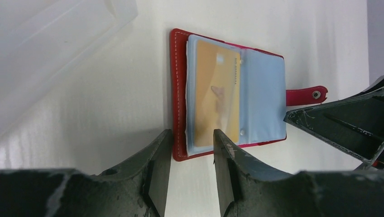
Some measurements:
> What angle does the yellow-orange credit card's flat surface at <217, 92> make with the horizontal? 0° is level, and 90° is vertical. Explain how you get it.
Normal (right, down, forward): [0.59, 0.01, -0.81]
Up: [0.57, 0.00, -0.82]
Result: 2 degrees
